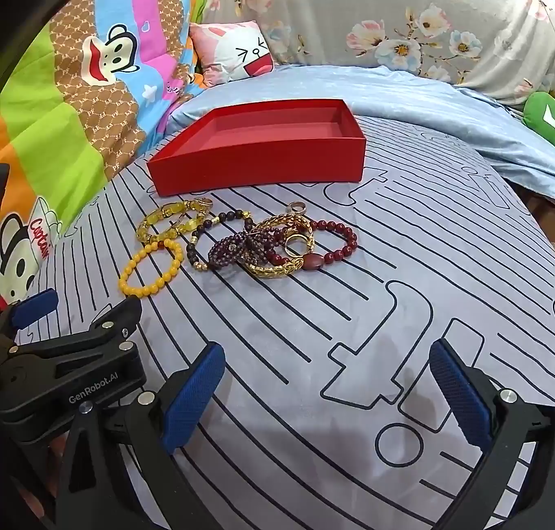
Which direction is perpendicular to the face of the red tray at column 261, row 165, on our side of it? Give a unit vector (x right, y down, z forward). (-0.07, 0.77, -0.63)
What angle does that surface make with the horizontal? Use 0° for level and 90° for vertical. 88°
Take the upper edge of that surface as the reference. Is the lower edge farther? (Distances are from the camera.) Yes
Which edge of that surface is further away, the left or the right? The left edge
